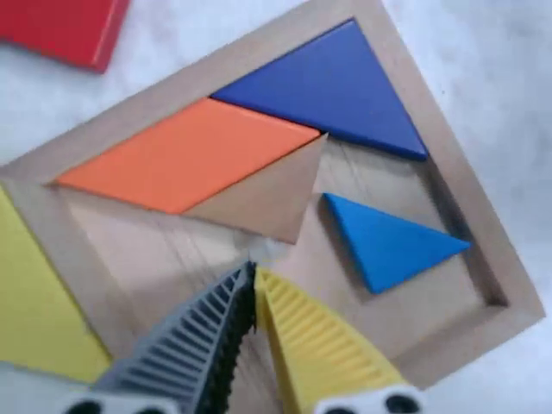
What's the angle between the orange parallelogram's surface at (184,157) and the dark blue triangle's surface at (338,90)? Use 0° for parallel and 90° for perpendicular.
1 degree

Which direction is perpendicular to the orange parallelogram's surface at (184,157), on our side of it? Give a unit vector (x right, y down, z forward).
[0.07, 0.02, -1.00]

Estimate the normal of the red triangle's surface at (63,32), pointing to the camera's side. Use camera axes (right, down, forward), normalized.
[0.07, 0.02, -1.00]

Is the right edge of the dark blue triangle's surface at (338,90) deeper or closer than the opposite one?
Deeper

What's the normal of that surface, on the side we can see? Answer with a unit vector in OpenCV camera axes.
[0.09, 0.00, -1.00]

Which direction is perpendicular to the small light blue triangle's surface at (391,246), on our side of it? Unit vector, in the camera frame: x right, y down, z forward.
[0.05, -0.01, -1.00]

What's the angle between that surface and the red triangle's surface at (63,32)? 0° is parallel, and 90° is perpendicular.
2 degrees

